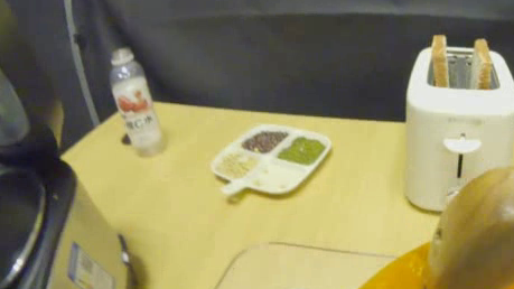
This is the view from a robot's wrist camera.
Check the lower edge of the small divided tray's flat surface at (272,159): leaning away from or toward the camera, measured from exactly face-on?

Toward.

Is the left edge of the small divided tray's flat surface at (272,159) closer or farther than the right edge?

Farther.

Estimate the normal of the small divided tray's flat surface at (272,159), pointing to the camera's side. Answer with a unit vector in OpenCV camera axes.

(-0.18, -0.82, -0.54)

